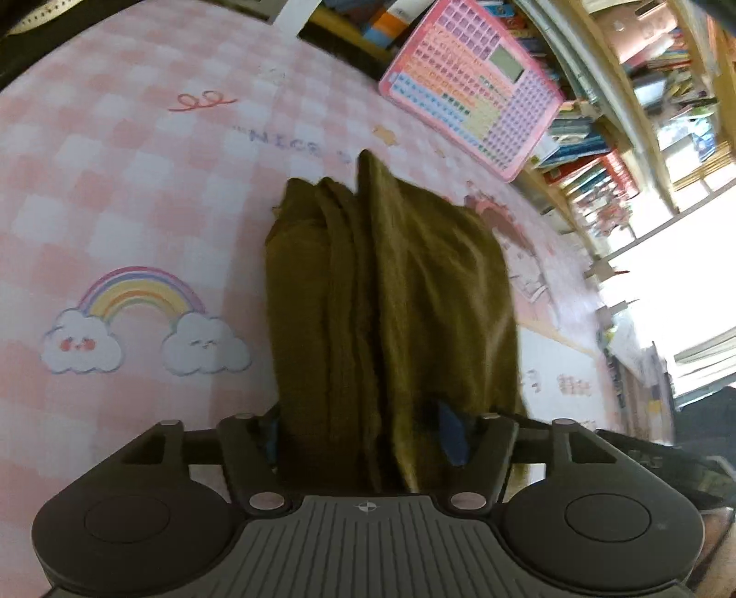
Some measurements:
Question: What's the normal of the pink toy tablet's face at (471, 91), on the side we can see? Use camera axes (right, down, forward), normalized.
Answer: x=0.34, y=0.61, z=-0.72

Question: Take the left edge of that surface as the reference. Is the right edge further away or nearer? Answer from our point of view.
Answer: further away

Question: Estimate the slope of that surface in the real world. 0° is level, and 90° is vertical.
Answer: 64 degrees

